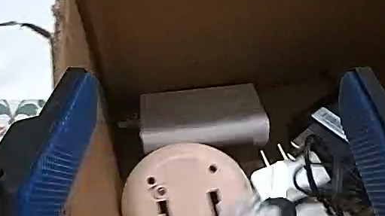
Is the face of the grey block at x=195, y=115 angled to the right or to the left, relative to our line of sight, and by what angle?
1 degree left

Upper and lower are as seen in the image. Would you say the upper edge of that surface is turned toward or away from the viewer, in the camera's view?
Away

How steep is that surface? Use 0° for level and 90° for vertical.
15 degrees

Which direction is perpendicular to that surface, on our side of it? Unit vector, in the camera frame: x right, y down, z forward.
[-0.01, -0.67, -0.74]

